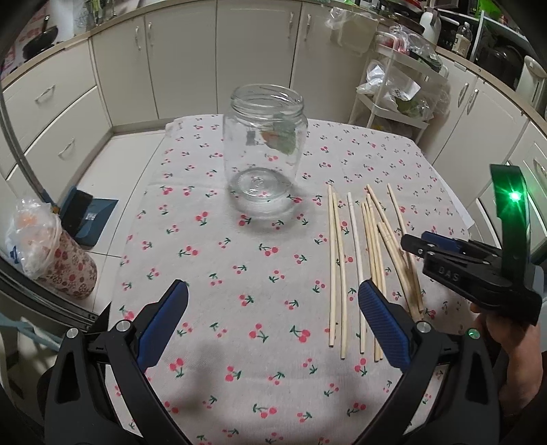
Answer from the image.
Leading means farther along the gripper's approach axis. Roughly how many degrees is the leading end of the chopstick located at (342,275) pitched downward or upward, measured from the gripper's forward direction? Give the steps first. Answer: Ends: upper (333,191); lower (344,359)
Axis, lower to upper (right, down, forward): x=0.08, y=-0.80, z=0.59
Fingers: x=-0.02, y=-0.26, z=0.96
Result: up by 39 deg
